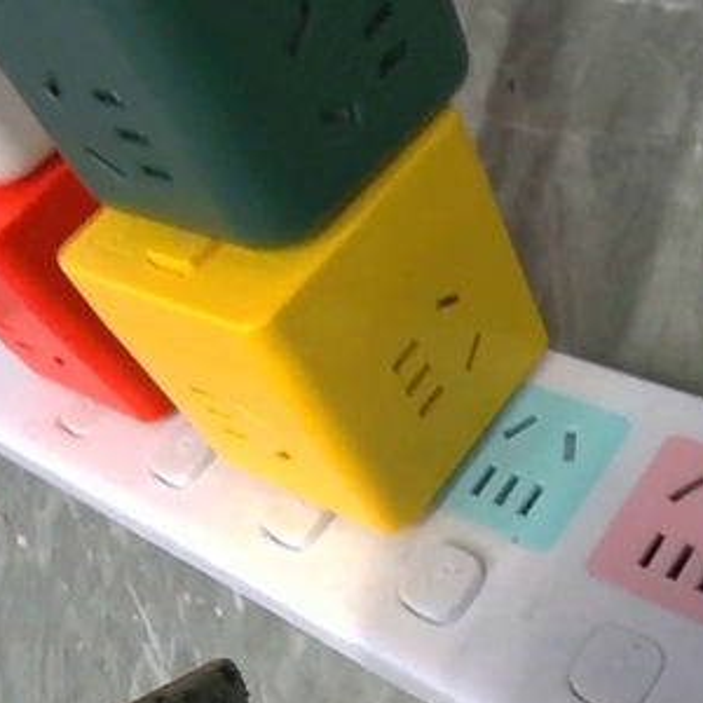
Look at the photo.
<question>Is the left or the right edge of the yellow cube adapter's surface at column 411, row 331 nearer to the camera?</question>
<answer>left</answer>
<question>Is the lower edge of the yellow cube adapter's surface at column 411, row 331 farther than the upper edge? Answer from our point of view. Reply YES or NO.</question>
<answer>YES</answer>
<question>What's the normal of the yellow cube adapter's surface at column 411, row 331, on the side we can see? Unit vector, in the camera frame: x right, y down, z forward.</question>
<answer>(0.66, 0.25, -0.71)</answer>
